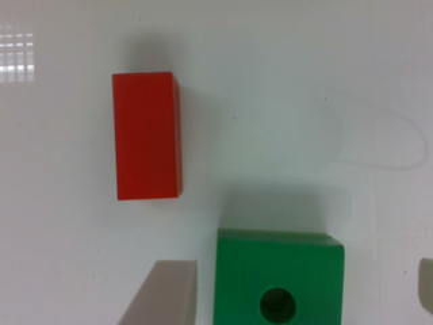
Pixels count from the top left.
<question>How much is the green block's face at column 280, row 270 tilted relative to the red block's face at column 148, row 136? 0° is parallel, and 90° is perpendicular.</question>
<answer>4°</answer>
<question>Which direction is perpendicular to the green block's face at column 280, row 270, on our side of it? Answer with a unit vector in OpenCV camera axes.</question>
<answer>[-0.03, 0.02, -1.00]</answer>
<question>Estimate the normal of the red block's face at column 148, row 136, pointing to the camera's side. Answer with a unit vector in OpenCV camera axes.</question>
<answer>[0.03, 0.05, -1.00]</answer>
